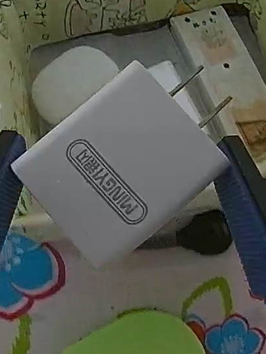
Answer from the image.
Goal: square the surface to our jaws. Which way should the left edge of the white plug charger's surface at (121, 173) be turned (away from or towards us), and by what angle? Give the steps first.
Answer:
Normal (right, down, forward): [0.04, 0.00, -1.00]
Line between the fingertips: [1.00, -0.01, 0.05]
Result: turn it towards us by 1 deg
